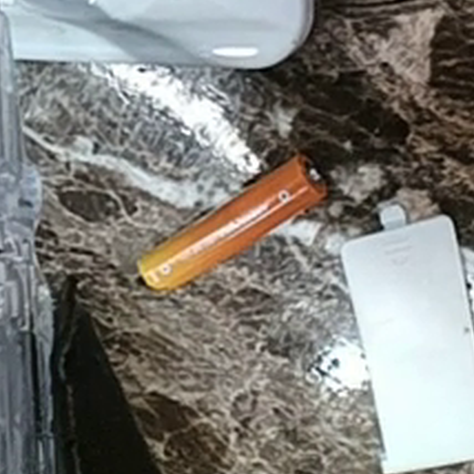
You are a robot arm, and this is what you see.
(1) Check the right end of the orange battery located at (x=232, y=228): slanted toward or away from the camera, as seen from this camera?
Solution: toward
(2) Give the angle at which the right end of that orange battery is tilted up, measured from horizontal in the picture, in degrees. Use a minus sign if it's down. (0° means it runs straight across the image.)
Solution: 33
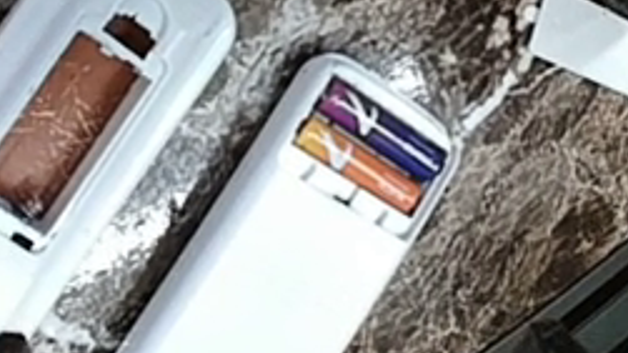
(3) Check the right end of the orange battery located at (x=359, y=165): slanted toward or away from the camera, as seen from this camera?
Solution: away
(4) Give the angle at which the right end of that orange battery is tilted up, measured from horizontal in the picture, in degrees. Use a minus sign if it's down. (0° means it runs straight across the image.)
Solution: -33
